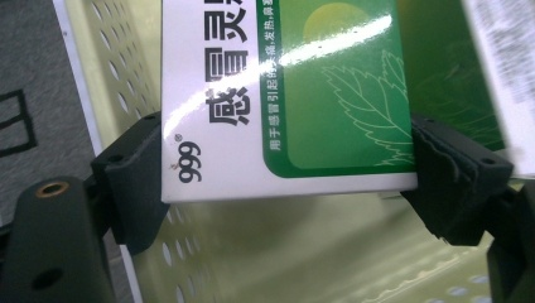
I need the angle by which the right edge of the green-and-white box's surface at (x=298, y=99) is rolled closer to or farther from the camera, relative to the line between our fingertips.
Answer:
3 deg farther from the camera
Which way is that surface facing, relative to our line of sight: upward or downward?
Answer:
Upward
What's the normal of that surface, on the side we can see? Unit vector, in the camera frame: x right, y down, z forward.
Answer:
x=0.06, y=-0.17, z=-0.98
